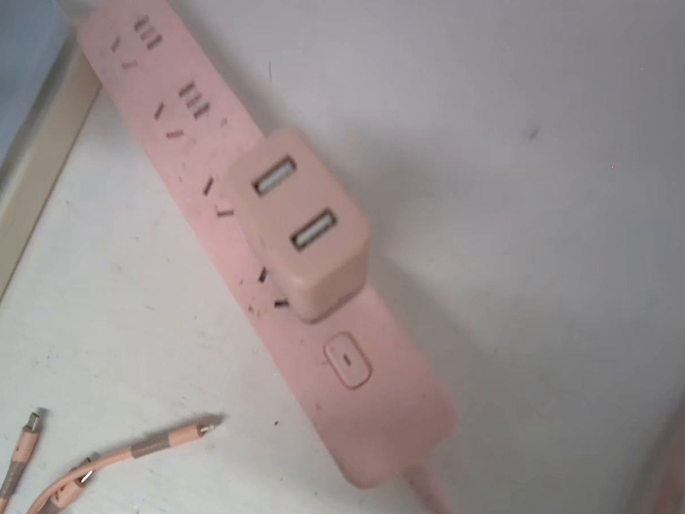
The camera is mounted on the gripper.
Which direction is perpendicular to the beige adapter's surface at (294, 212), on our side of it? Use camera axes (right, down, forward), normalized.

(0.04, -0.35, -0.94)

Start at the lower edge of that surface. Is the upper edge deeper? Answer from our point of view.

yep

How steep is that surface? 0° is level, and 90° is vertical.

1 deg

